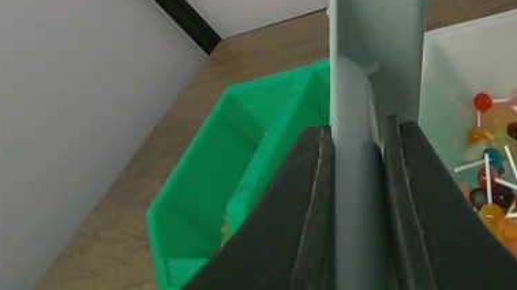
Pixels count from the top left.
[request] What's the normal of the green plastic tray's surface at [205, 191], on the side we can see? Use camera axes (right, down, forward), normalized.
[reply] x=0.61, y=-0.10, z=-0.78
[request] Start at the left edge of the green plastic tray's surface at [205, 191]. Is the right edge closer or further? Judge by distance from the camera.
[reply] Further
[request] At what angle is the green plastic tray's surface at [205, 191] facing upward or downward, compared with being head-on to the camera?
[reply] 2 degrees upward
